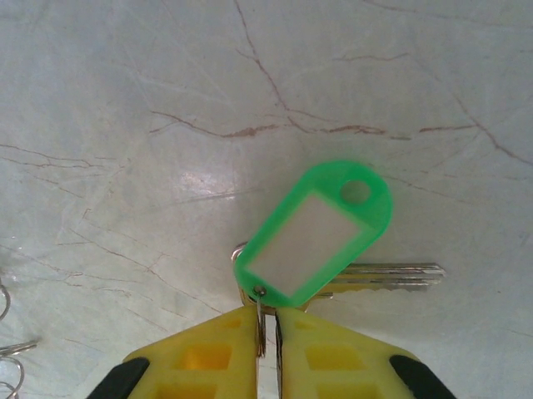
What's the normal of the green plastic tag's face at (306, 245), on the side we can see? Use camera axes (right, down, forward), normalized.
[-0.25, 0.43, -0.87]
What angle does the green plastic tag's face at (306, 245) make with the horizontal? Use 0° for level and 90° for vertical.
3°.
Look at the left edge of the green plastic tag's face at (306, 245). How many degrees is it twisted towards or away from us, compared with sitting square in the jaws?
Away by 15°.
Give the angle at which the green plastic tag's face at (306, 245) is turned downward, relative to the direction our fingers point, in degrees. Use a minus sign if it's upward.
0
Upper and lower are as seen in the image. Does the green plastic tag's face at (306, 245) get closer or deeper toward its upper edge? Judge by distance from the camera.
Closer.
